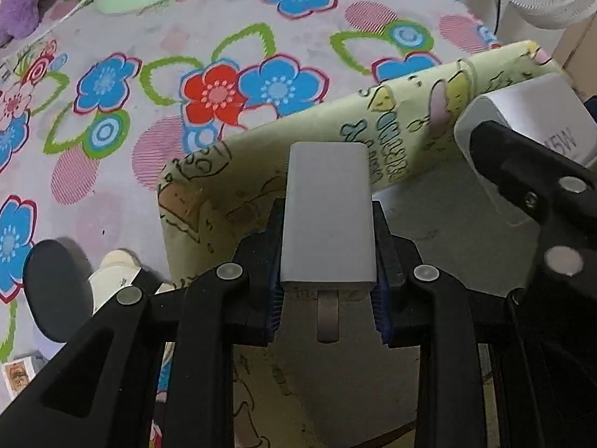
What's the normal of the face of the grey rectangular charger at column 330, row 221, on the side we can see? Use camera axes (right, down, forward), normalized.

x=-0.06, y=-0.41, z=-0.91

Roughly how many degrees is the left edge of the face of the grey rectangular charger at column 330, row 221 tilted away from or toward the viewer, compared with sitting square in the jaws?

Away from the viewer by 1°.

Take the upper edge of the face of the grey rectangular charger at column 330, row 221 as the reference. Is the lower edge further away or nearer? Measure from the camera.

Nearer.

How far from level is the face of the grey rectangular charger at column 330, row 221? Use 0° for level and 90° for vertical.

5°.

